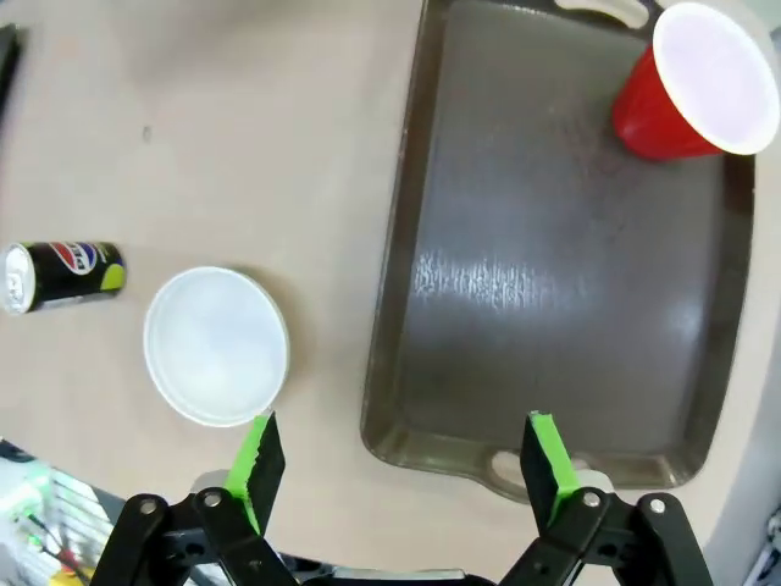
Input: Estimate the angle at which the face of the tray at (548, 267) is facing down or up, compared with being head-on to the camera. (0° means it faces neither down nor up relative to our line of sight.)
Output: down by 1°
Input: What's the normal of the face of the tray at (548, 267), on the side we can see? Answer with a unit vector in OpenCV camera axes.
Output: x=-0.09, y=0.07, z=-0.99
